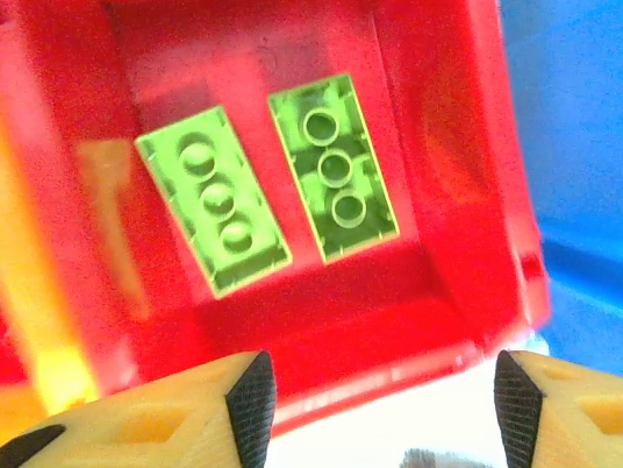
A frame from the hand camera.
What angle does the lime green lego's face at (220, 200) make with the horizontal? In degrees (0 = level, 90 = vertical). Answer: 4°
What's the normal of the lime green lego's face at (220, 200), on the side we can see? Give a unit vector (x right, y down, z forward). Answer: x=0.18, y=0.20, z=-0.96
